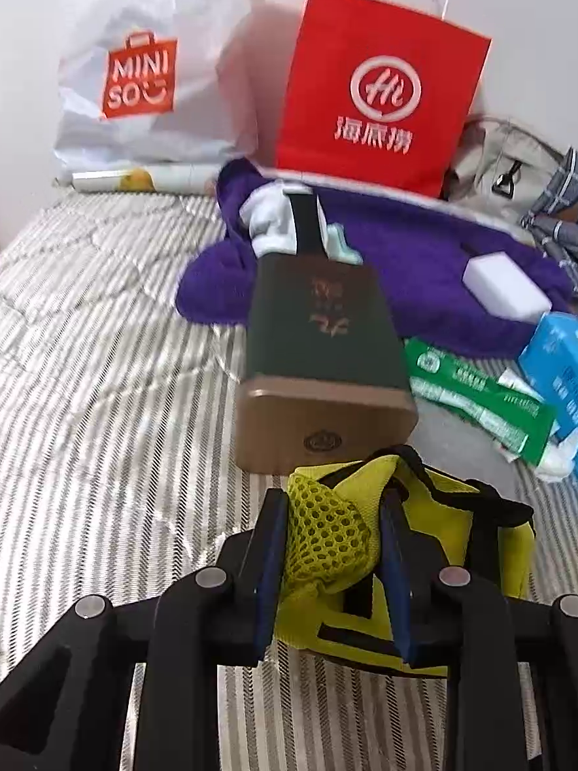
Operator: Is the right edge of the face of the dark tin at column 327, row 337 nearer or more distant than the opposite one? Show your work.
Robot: Normal (right, down, forward): (0.14, -0.66, -0.74)
Result: more distant
